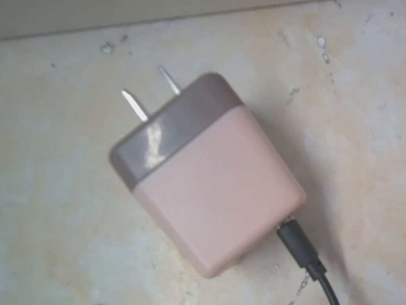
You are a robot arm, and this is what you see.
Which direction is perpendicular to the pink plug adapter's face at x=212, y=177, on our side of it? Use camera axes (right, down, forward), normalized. [-0.30, -0.13, -0.95]
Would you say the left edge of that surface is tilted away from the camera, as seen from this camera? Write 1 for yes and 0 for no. 1
